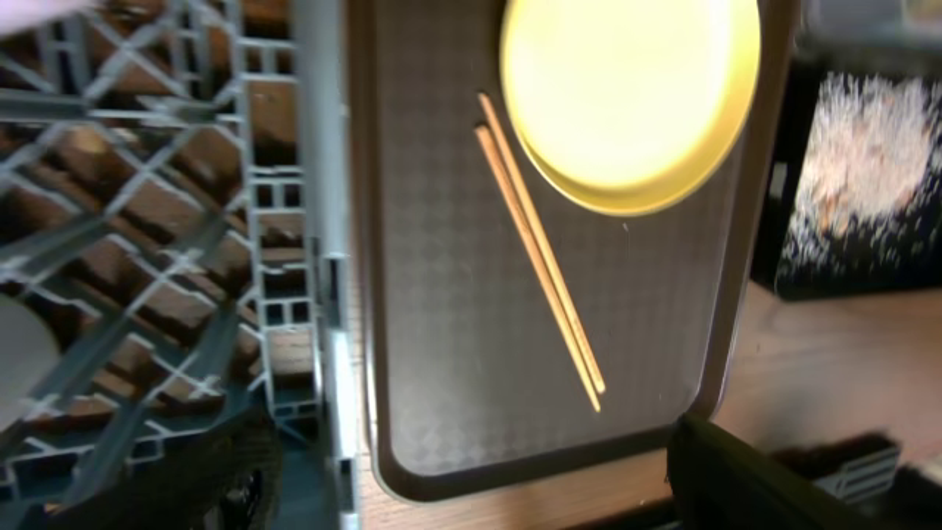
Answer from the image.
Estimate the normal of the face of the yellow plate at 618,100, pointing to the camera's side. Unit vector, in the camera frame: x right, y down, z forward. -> [0.33, 0.30, -0.89]
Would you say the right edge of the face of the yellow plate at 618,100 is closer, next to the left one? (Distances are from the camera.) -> nope
